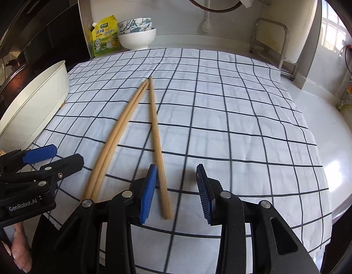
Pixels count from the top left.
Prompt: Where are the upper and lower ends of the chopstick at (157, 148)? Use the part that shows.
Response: (150, 77) and (168, 219)

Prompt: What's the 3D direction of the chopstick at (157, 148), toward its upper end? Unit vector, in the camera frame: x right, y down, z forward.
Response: [-0.18, -0.77, 0.61]

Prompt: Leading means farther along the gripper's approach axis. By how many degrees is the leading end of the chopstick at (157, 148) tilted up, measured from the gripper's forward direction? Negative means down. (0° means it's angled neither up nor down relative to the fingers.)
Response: 37

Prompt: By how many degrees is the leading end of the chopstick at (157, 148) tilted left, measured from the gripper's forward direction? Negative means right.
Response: 13

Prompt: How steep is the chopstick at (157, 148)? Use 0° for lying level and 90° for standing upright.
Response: 0°.

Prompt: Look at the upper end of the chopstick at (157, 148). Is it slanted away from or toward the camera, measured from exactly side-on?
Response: Away from the camera.

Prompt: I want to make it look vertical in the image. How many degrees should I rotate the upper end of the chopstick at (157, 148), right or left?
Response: Turn it 7° right.

